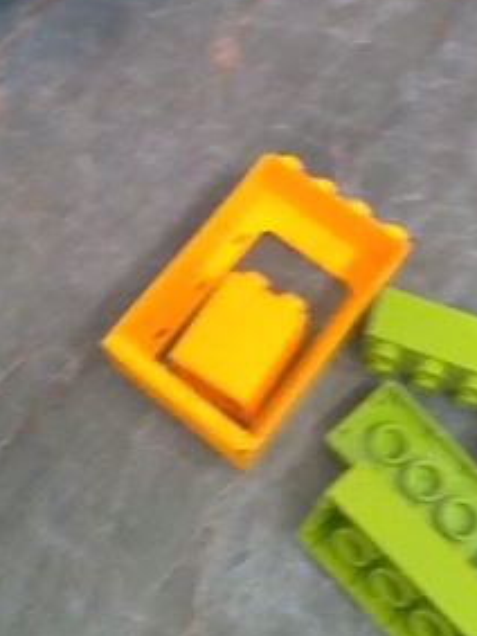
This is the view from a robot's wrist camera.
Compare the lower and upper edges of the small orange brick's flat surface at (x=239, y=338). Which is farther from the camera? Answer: Upper.
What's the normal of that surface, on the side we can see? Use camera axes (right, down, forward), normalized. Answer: [-0.07, -0.33, -0.94]
